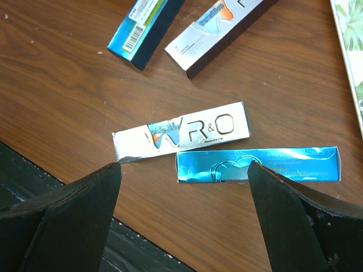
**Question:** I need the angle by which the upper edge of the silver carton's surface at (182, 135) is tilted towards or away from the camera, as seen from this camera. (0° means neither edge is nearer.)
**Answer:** Away from the camera by 6°

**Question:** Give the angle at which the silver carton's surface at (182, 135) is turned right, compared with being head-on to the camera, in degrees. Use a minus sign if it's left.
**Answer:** -15

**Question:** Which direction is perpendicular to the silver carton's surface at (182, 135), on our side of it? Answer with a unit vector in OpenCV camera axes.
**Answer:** (-0.25, -0.11, -0.96)

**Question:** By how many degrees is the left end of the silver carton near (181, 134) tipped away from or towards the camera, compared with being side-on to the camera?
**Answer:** Away from the camera by 14°

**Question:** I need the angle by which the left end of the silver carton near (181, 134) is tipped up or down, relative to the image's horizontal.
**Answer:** Down by 13°

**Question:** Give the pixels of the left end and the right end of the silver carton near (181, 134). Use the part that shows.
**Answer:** (114, 150) and (247, 118)

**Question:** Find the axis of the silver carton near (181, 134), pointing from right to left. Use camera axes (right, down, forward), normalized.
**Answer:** (-0.95, 0.22, 0.23)

